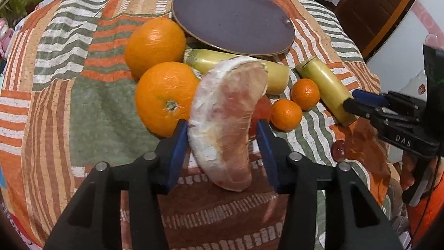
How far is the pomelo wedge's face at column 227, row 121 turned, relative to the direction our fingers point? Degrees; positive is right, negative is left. 25
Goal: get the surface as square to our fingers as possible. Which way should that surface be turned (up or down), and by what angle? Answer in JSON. {"turn": "down", "degrees": 13}
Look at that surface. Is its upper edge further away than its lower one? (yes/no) no
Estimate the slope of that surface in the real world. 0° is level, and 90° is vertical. 37°
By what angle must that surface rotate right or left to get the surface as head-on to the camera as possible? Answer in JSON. {"turn": "left", "degrees": 28}
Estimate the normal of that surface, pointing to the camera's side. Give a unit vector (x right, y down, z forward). [0.42, 0.27, -0.87]
